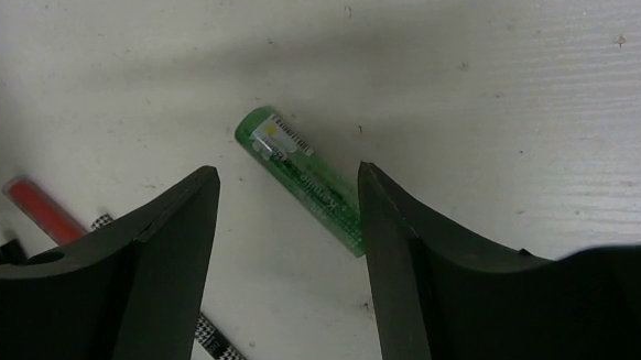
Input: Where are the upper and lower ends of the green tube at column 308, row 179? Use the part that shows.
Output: column 247, row 115 and column 371, row 246
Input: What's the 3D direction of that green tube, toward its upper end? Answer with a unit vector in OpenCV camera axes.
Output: x=-0.69, y=-0.72, z=-0.07
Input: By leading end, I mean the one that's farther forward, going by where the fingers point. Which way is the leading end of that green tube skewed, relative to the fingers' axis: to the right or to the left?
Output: to the left
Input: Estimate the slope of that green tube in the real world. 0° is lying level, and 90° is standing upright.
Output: 0 degrees
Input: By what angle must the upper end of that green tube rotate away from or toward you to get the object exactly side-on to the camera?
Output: turn it away from me by 3 degrees
